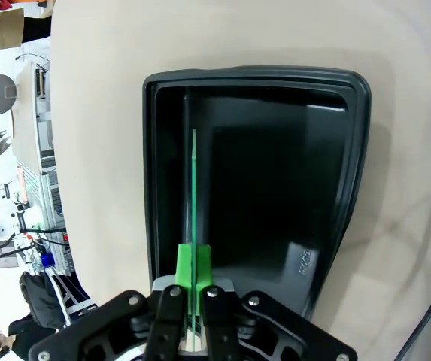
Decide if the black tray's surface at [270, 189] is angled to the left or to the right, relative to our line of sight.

Left

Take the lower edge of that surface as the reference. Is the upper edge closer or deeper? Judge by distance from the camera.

Closer

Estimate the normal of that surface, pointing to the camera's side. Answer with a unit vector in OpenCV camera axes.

x=-0.65, y=0.20, z=-0.73

